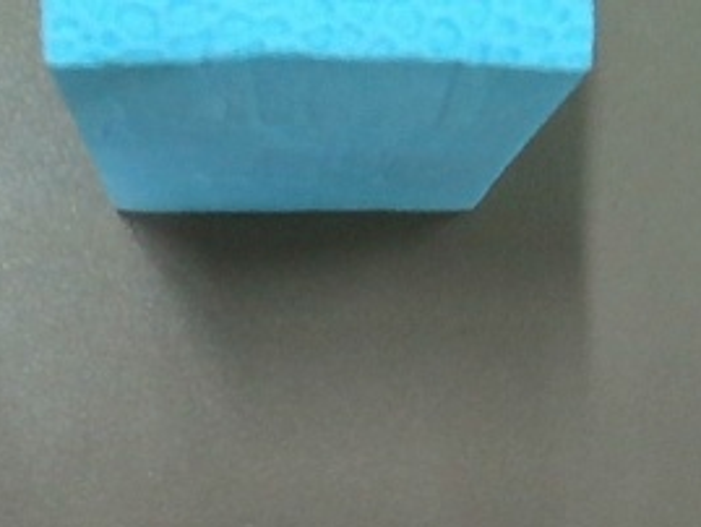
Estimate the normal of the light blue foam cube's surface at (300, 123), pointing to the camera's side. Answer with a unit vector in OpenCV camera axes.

(0.02, 0.98, -0.21)

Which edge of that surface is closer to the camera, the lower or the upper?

The upper edge

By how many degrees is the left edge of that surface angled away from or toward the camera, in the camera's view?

Toward the camera by 3 deg

